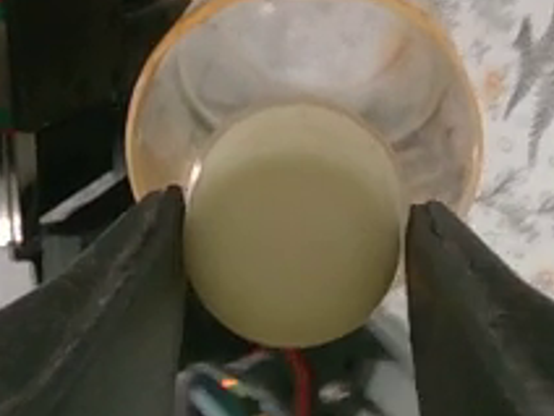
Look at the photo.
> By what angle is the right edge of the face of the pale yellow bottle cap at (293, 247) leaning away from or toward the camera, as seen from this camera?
Away from the camera by 2°
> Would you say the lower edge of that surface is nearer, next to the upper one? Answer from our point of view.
No
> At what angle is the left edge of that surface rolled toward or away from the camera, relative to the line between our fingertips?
Toward the camera by 3°
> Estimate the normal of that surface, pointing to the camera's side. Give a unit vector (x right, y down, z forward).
x=0.02, y=0.30, z=-0.95
